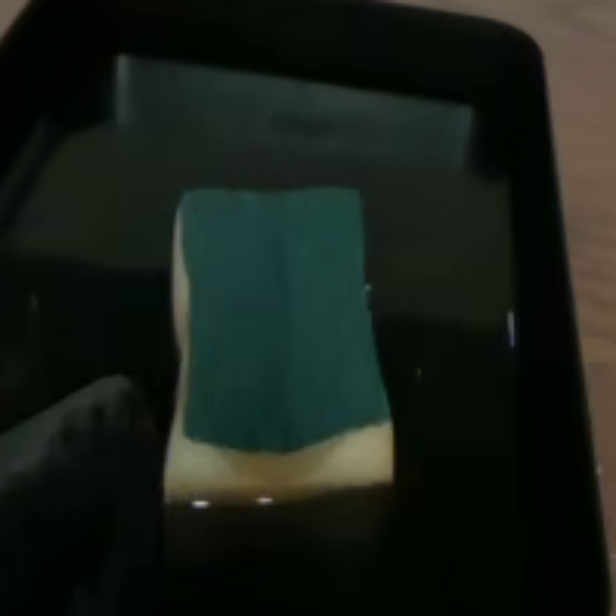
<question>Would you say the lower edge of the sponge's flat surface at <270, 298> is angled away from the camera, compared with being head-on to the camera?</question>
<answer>Nope.</answer>
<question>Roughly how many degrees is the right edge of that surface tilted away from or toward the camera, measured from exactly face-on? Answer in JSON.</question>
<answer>{"direction": "none", "degrees": 0}</answer>
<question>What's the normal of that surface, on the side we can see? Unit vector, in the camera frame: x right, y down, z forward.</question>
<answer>[0.02, -0.66, -0.75]</answer>
